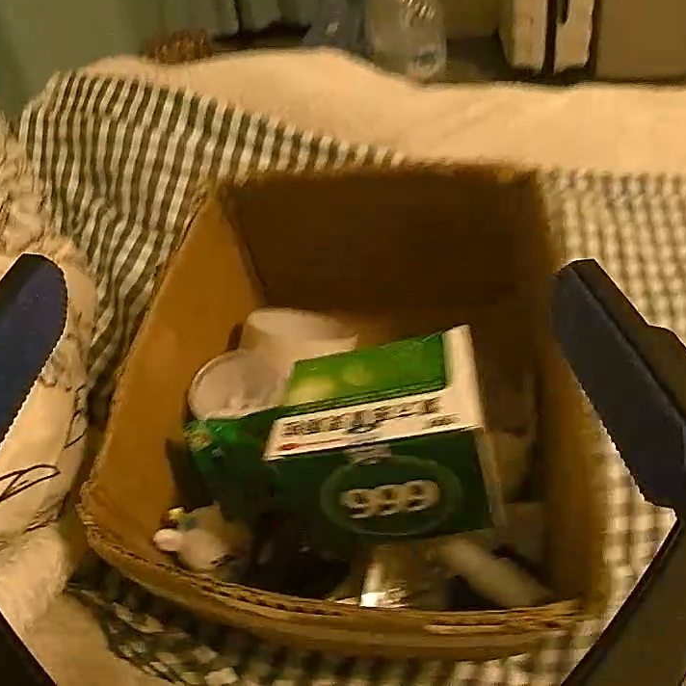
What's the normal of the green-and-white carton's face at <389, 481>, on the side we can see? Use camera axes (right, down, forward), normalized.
x=-0.17, y=0.58, z=-0.80
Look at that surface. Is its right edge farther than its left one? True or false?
False.
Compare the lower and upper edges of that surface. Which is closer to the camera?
Upper.
